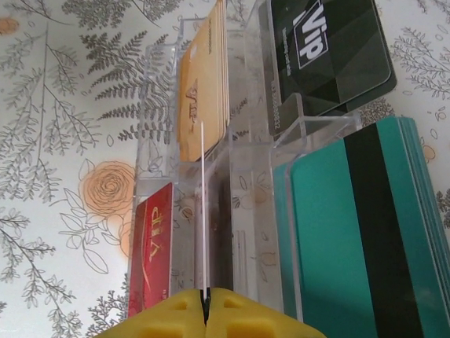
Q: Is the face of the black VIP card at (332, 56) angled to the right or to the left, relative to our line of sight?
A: left
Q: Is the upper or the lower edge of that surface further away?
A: the upper edge
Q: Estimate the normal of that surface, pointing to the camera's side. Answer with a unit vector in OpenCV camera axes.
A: [-0.74, -0.26, -0.63]
